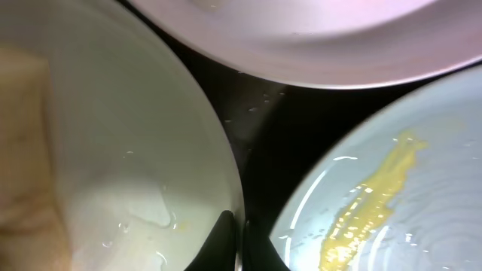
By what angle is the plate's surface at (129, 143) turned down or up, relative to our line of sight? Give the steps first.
Normal (right, down, forward): [-0.01, 0.25, -0.97]
Result: 18 degrees down
